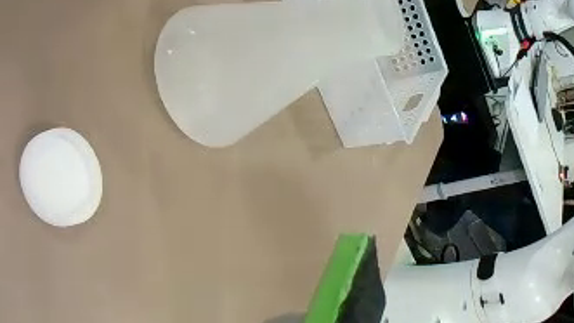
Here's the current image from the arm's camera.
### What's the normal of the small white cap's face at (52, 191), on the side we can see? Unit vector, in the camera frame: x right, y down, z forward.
[0.82, -0.18, -0.54]

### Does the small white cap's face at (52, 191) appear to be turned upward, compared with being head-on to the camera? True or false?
true

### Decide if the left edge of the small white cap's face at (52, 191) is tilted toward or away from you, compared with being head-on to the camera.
toward me

